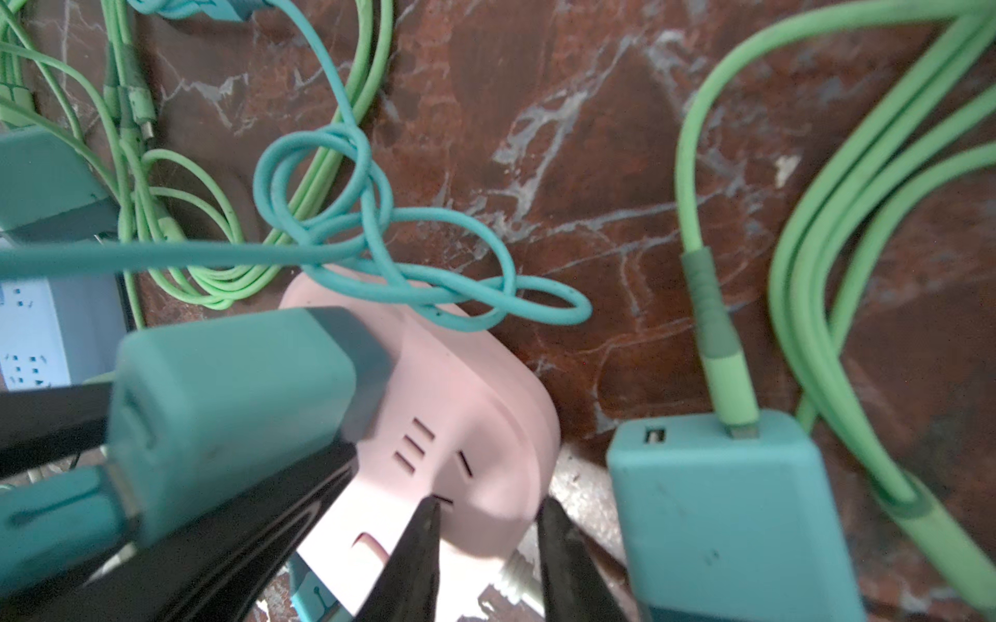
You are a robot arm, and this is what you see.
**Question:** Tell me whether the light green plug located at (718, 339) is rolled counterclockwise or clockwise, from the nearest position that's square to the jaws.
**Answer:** CCW

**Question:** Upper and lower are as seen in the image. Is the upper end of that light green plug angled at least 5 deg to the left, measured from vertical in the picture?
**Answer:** Yes

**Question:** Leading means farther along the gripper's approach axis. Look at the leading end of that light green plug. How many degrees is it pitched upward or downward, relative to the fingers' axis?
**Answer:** Up by 49 deg

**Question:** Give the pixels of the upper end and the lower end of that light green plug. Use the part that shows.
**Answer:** (694, 250) and (745, 437)

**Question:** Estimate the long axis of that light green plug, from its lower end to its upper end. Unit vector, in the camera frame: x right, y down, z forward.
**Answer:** x=-0.14, y=-0.96, z=0.24

